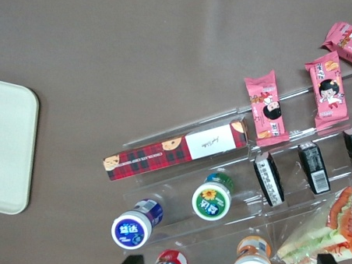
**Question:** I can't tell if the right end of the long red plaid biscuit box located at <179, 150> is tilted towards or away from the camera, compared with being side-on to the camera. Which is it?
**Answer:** Towards the camera

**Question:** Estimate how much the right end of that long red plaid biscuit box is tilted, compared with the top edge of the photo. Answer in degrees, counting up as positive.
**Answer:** 16

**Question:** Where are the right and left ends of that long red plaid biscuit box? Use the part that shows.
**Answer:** <247, 130> and <105, 171>

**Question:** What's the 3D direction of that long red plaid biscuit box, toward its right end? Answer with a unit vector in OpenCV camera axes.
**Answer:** x=0.92, y=-0.28, z=-0.29

